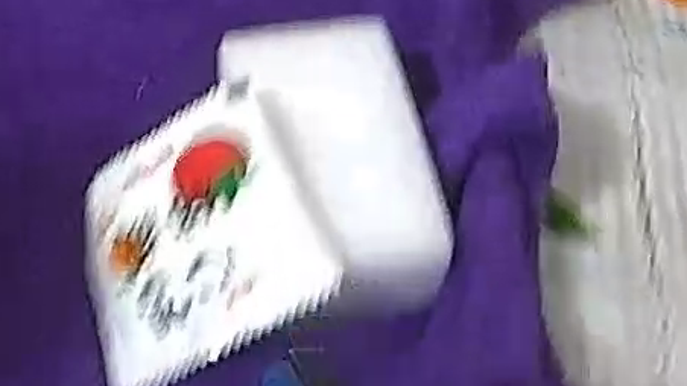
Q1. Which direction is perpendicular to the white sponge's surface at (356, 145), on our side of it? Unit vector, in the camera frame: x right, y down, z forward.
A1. (0.16, -0.56, -0.81)

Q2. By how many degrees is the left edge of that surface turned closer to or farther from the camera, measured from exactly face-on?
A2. closer by 12 deg

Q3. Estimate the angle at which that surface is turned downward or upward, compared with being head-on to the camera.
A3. up by 37 deg

